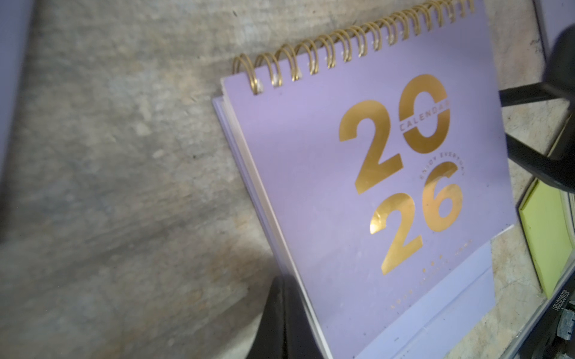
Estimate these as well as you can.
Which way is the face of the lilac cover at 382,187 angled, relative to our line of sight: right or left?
Right.
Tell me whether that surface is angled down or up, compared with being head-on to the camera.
Down.
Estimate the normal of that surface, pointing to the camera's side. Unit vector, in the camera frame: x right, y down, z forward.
(0.35, 0.10, -0.93)
